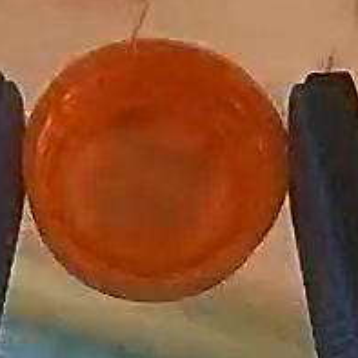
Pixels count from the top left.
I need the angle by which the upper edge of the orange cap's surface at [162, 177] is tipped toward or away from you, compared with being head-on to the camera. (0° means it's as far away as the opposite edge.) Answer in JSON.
{"direction": "away", "degrees": 7}
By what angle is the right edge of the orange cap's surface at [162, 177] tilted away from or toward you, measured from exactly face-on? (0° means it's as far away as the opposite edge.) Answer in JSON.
{"direction": "toward", "degrees": 6}
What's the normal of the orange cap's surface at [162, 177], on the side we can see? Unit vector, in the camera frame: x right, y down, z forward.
(-0.10, -0.12, -0.99)
